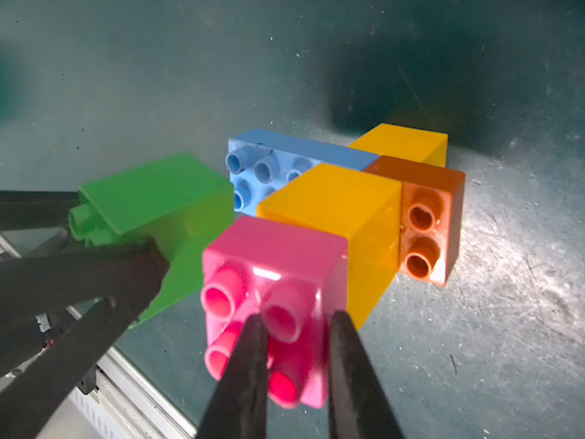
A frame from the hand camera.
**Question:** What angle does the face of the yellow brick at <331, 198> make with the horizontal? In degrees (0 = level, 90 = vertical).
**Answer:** 87 deg

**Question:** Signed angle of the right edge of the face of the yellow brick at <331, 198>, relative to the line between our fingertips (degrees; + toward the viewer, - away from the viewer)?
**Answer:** -2

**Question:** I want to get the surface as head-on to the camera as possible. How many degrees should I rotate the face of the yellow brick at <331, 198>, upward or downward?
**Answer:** turn it down by 62 deg

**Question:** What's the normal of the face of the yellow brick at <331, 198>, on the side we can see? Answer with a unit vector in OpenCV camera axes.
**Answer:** x=0.05, y=-0.85, z=-0.52

